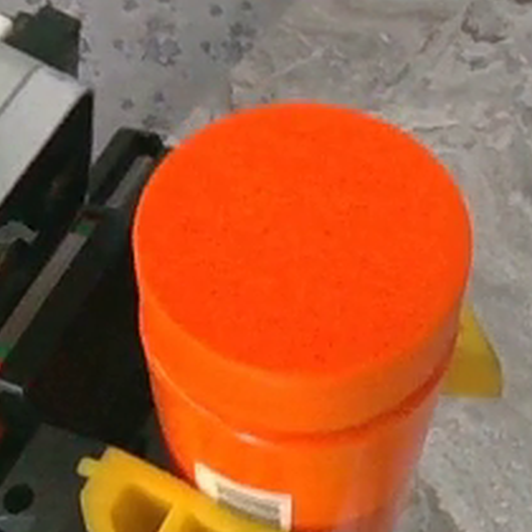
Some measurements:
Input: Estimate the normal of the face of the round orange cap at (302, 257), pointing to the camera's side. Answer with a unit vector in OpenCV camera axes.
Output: [0.04, -0.50, -0.86]
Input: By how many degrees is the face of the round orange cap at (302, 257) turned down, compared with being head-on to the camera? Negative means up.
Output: -31
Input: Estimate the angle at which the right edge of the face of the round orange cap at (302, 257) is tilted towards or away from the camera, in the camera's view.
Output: away from the camera by 5°
